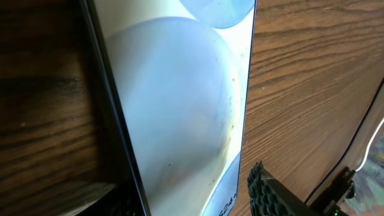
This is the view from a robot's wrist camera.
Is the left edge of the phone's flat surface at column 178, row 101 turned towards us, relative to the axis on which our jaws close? yes
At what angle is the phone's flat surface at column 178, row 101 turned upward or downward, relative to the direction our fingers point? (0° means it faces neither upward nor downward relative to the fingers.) up by 1°
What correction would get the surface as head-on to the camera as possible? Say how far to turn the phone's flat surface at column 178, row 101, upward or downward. turn it up by 22°
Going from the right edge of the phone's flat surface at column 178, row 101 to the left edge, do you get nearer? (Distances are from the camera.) yes
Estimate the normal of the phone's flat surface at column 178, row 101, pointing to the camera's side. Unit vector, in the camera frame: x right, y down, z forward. (0.60, 0.34, -0.72)
